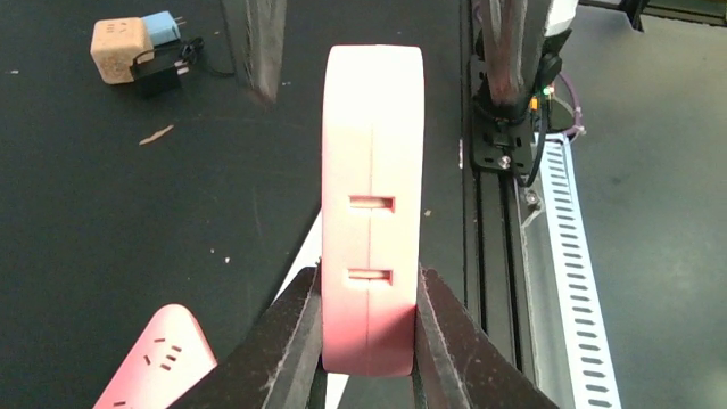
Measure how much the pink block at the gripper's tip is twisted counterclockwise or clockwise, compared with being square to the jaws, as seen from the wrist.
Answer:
Counterclockwise by 1°.
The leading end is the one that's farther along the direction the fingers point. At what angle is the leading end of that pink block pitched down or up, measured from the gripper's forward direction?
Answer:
Up by 73°.
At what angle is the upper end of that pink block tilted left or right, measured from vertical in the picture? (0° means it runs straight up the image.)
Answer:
Left by 1°.
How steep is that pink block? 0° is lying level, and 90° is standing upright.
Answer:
49°.
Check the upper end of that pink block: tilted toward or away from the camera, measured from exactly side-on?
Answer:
Toward.
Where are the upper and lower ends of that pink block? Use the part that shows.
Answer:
(368,45) and (372,374)
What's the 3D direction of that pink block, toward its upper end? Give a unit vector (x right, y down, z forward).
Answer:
(-0.01, -0.96, -0.29)
